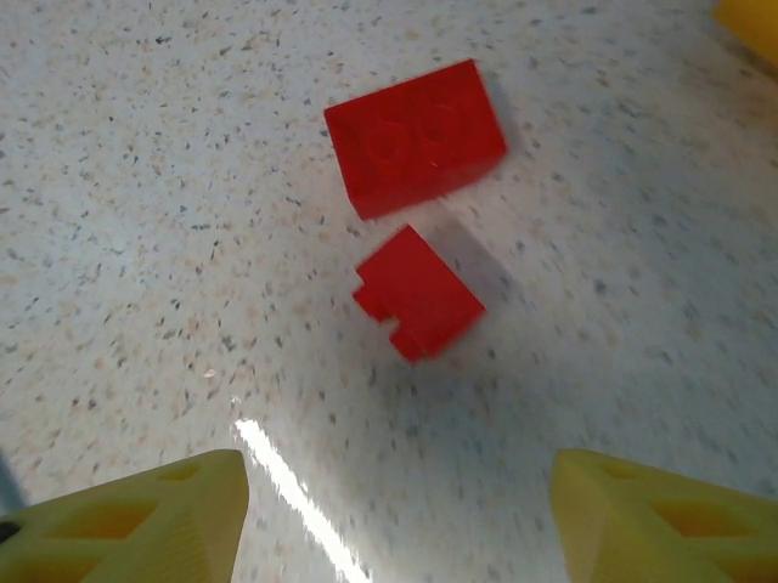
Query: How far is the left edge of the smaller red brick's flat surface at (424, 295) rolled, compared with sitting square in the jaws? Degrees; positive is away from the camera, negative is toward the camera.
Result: 7
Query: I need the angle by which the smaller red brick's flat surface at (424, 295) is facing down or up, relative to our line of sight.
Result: 8 deg up
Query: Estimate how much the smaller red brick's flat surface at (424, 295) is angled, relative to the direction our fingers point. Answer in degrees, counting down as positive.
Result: -35
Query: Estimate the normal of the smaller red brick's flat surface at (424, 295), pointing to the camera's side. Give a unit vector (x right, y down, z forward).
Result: [-0.14, -0.15, -0.98]
